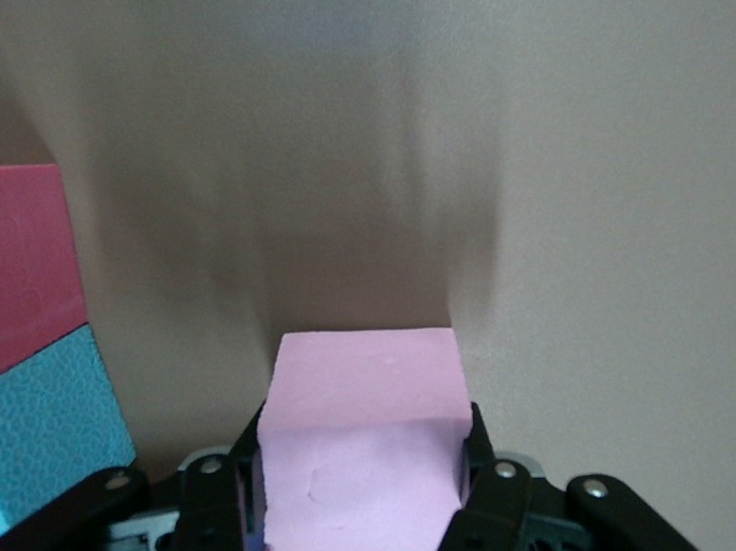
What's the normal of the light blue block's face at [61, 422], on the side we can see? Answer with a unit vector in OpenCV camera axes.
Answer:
x=0.98, y=-0.18, z=-0.10
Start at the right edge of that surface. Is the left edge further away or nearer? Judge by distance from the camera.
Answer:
nearer
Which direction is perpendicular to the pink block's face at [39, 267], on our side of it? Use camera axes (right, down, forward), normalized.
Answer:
x=1.00, y=-0.03, z=-0.06
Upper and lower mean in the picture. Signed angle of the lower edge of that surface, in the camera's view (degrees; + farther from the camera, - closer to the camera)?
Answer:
-2
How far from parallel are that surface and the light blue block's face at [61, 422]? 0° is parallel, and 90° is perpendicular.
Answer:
9 degrees
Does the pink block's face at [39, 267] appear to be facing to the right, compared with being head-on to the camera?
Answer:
yes
